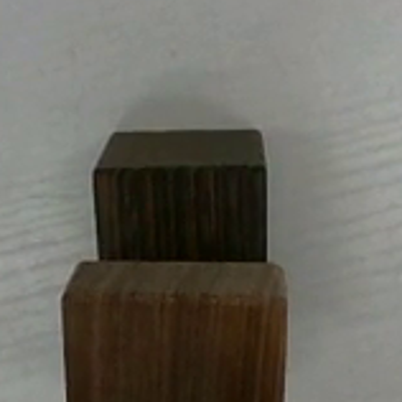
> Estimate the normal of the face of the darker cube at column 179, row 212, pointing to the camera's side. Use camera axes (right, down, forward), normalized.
x=-0.06, y=0.20, z=-0.98
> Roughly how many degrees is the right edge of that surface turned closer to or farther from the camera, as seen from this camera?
closer by 5 degrees
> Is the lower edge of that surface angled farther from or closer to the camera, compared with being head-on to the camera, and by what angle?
farther by 12 degrees
